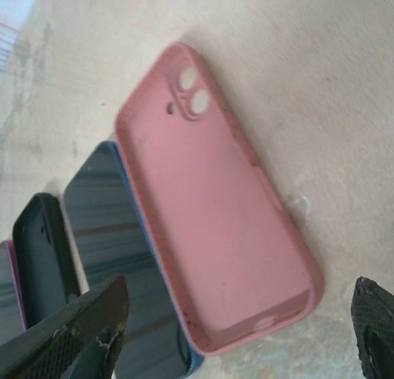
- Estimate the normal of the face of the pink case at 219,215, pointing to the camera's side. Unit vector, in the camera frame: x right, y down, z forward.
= x=-0.67, y=-0.06, z=-0.74
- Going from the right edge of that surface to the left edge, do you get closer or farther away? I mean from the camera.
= farther away
